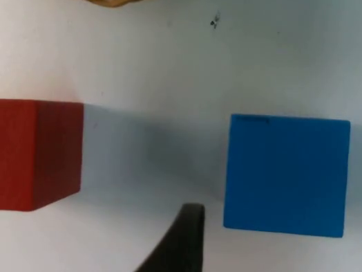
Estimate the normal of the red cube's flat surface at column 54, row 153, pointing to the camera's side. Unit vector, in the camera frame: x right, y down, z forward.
x=0.98, y=0.05, z=-0.19
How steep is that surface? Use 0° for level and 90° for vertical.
90°.
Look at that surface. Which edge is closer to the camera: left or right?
Left.
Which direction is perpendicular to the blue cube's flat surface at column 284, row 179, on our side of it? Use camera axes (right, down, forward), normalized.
x=-0.19, y=0.01, z=-0.98
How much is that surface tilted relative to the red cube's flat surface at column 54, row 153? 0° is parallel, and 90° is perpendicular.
90°.
